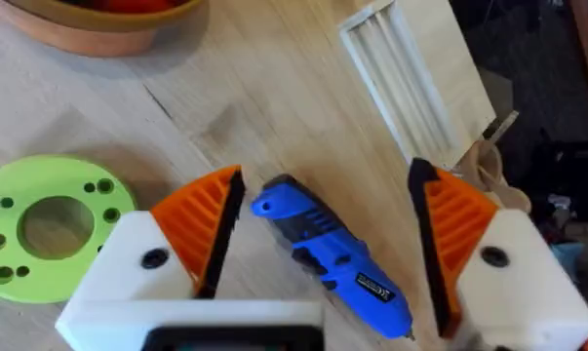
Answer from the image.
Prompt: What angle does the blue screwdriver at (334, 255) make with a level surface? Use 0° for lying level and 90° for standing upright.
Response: 2 degrees

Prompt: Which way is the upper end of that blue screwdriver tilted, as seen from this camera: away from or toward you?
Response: Toward

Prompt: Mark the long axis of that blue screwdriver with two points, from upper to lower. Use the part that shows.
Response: (268, 182) and (409, 337)

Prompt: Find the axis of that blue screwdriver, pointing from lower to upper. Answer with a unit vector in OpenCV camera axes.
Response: x=-0.64, y=-0.73, z=-0.25

